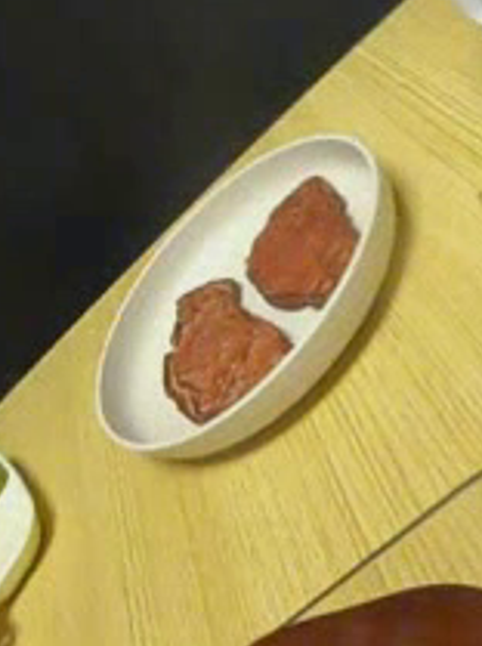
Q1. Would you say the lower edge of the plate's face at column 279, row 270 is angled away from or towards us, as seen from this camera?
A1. Towards.

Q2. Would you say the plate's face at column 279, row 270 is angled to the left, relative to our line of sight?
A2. Yep.

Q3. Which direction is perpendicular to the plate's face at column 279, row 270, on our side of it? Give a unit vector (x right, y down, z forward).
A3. x=-0.69, y=-0.54, z=-0.48

